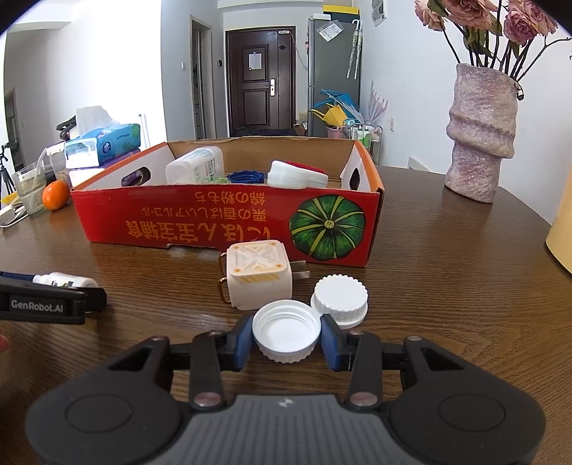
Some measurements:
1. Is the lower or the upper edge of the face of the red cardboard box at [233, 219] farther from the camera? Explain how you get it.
Normal (right, down, forward): x=-0.16, y=0.54, z=-0.82
Result: lower
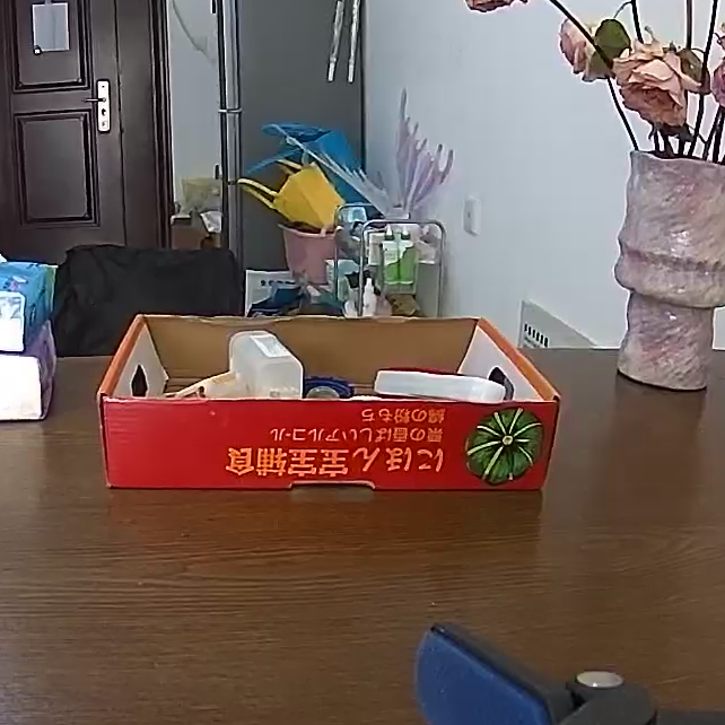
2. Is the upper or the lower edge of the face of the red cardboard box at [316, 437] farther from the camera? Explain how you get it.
Normal (right, down, forward): x=0.13, y=0.36, z=-0.92
Result: lower
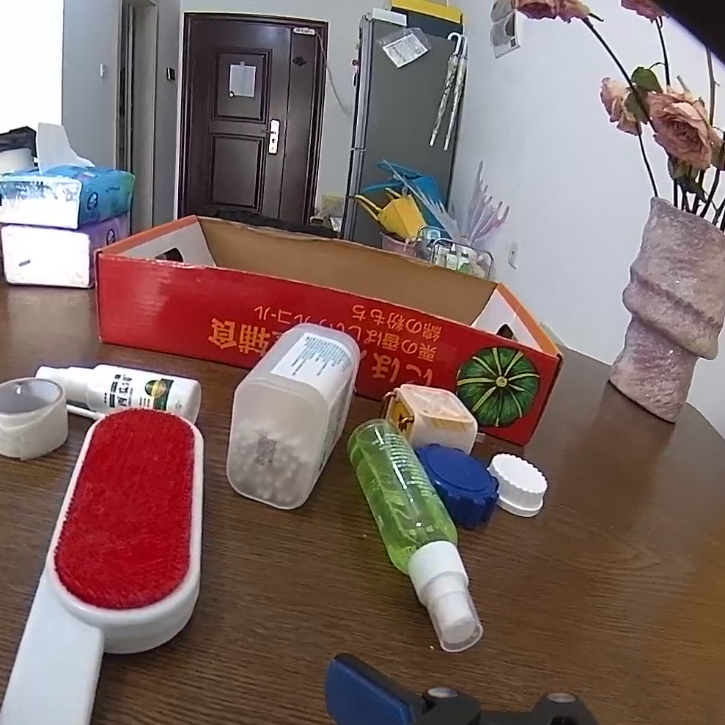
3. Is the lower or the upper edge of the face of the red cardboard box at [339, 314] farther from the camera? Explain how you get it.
Normal (right, down, forward): x=-0.06, y=0.39, z=-0.92
Result: lower
